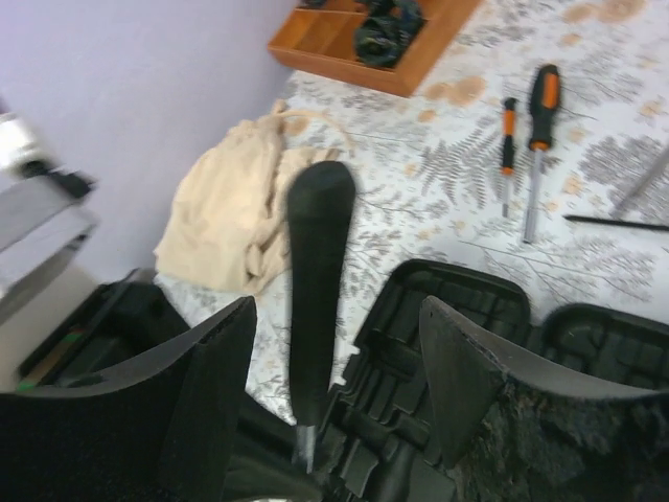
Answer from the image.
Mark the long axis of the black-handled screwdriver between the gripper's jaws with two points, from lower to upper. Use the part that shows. (305, 472) and (323, 160)
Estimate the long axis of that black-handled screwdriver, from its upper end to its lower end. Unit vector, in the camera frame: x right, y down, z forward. (-0.07, 0.79, 0.61)
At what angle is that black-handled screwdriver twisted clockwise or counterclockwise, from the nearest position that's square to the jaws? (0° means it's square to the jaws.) CW by 5 degrees
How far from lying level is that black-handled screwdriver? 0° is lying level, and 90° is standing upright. 46 degrees
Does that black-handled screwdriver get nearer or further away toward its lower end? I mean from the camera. further away
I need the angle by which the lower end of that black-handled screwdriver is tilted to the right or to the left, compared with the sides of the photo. left by 3 degrees
